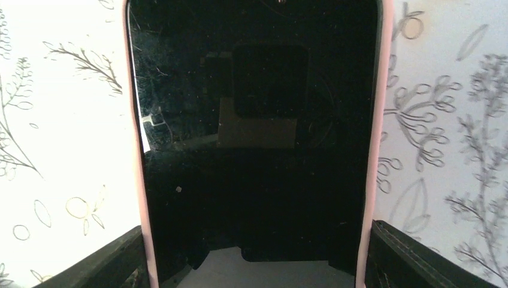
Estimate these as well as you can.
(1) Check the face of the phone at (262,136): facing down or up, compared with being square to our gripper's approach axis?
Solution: Up
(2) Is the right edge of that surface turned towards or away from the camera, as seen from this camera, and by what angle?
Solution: Away by 3 deg
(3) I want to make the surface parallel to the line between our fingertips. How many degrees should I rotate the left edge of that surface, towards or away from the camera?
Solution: Turn it away from the camera by 3 deg
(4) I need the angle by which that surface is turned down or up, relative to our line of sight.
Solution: Down by 13 deg
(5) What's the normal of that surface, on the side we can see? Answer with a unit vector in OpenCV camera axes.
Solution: x=0.02, y=0.25, z=-0.97
